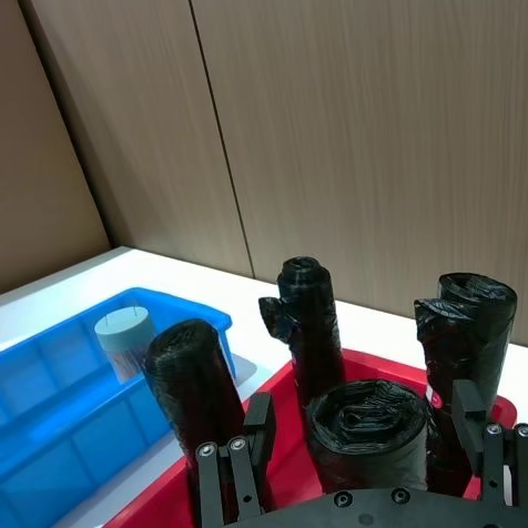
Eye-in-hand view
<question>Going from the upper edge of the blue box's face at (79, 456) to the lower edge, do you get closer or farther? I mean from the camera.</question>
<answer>Farther.</answer>
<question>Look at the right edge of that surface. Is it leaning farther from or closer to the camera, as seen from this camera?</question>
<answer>Farther.</answer>
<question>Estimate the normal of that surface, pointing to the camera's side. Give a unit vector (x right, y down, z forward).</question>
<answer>(0.73, 0.21, -0.65)</answer>
